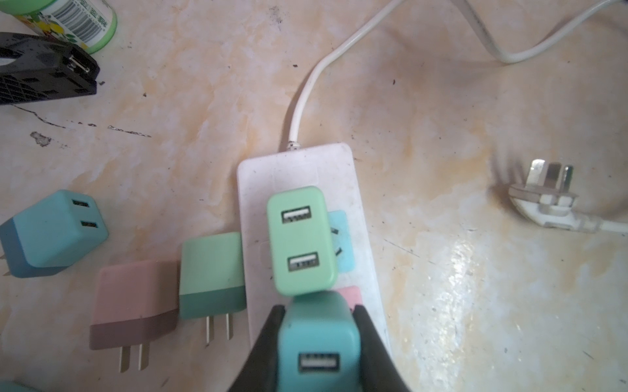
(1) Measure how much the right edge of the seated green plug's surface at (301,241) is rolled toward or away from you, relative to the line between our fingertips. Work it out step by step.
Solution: Normal (right, down, forward): (-0.06, -0.25, -0.97)
Line between the fingertips: (1.00, 0.00, -0.01)
Result: 3 degrees toward
